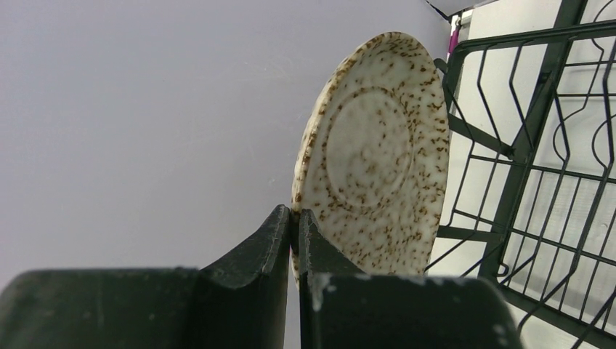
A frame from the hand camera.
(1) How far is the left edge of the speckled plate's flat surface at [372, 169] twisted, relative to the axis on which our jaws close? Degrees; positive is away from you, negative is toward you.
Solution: -32
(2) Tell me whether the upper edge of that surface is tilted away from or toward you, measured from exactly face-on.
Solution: toward
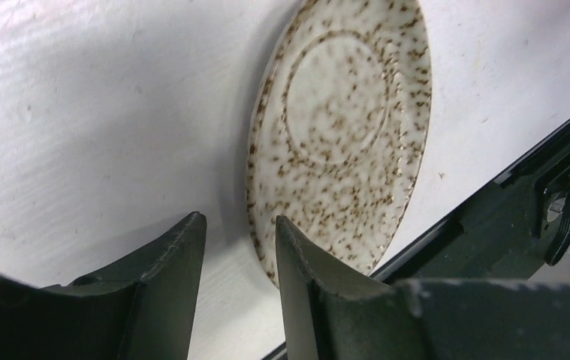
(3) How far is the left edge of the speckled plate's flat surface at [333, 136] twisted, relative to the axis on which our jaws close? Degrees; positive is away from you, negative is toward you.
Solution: -26
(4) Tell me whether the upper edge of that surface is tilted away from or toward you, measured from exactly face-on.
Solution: toward
